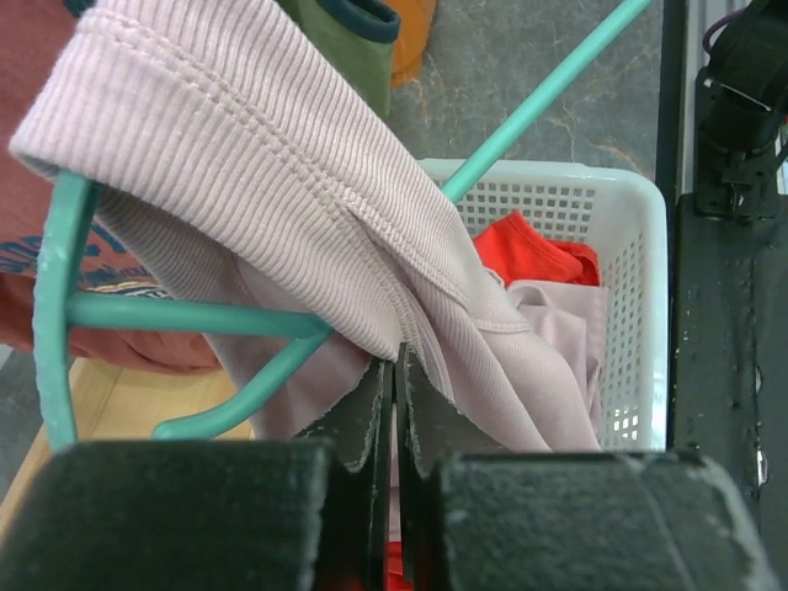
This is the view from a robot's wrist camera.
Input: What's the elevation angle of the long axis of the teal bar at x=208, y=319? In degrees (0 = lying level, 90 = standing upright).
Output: 52 degrees
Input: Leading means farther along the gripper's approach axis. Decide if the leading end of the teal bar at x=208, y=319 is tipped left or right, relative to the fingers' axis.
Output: Right
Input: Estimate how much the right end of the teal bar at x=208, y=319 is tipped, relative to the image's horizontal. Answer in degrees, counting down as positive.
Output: 5
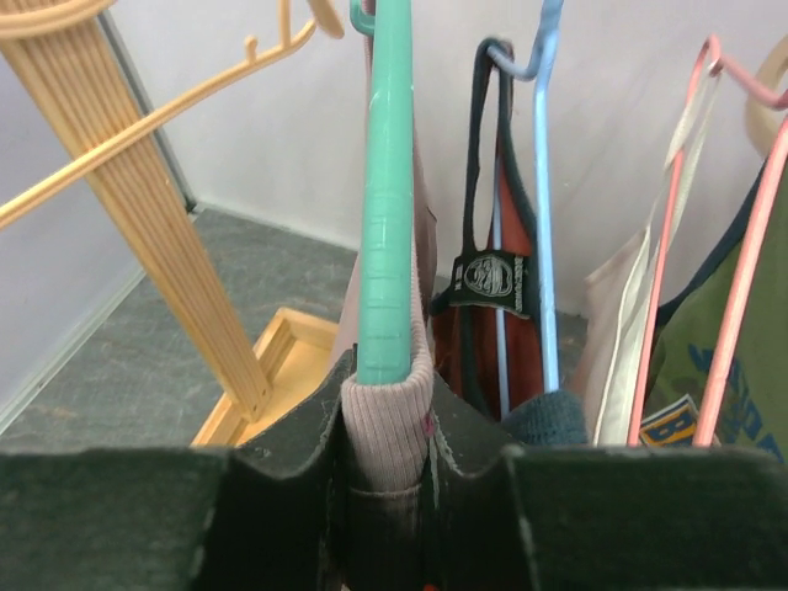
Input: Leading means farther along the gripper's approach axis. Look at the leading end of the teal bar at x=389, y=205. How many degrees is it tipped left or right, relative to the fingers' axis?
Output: 2 degrees right
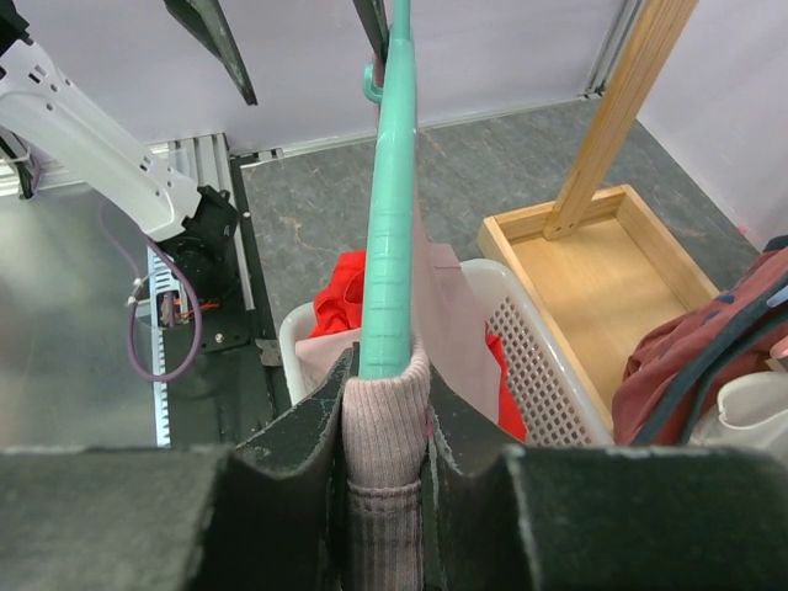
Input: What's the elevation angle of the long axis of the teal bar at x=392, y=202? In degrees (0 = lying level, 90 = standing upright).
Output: 2 degrees
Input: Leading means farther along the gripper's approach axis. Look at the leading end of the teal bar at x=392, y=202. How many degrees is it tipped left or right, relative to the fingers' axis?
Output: 3 degrees right
